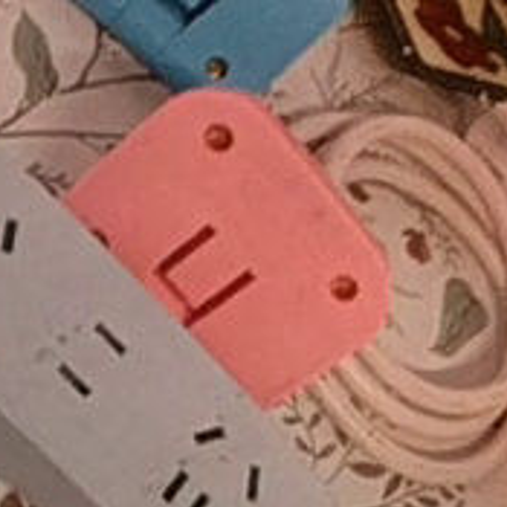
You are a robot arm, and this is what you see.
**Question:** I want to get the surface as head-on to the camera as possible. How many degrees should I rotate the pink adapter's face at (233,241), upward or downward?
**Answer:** Turn it 13 deg up.

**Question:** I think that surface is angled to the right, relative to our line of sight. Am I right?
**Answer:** No.

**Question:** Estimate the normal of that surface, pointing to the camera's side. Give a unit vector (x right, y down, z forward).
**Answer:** (-0.13, 0.24, -0.96)

